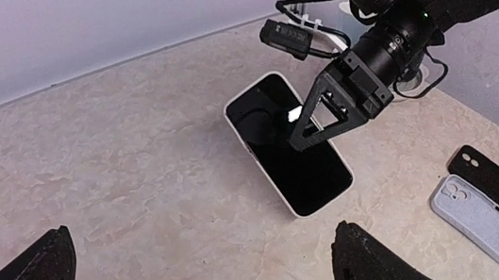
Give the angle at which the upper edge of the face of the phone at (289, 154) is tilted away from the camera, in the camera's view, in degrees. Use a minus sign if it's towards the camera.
-4
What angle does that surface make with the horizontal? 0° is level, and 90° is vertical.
47°
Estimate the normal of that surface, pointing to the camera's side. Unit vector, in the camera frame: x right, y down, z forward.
x=0.05, y=0.02, z=-1.00
